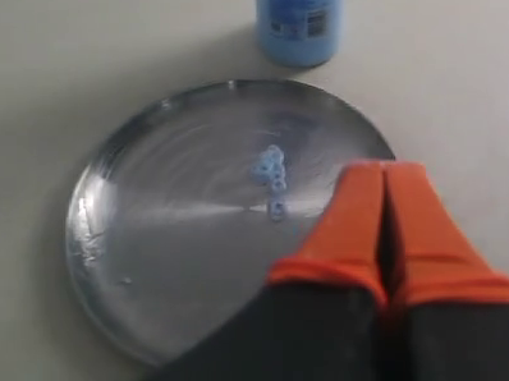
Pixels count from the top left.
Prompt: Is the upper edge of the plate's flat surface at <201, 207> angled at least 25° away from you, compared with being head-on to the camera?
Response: Yes.

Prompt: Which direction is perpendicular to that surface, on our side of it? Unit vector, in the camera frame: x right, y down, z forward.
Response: (-0.02, -0.56, -0.83)

